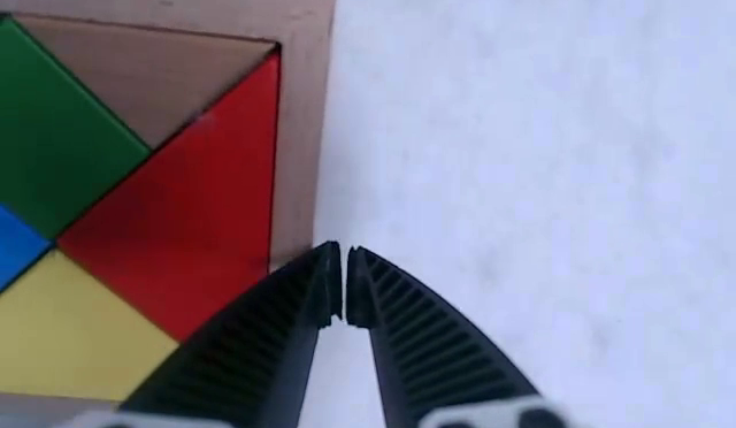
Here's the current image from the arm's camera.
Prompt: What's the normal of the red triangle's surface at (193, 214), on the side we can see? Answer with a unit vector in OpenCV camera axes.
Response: [-0.04, 0.41, -0.91]

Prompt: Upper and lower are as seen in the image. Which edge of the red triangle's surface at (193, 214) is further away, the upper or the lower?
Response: lower

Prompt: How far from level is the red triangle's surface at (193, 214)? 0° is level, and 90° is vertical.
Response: 1°

